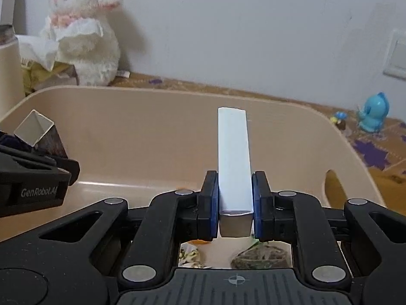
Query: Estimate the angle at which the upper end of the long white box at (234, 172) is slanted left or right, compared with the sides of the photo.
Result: 1° left
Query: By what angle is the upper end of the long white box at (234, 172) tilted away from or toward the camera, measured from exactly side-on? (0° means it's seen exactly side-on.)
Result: 34° away
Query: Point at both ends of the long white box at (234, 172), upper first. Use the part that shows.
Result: (233, 106) and (236, 237)
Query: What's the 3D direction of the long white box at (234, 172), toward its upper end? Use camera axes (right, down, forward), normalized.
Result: (0.04, -0.81, 0.58)
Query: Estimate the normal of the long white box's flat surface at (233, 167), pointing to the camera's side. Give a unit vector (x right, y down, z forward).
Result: (0.02, -0.60, -0.80)
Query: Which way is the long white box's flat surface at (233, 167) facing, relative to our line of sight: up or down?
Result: Up
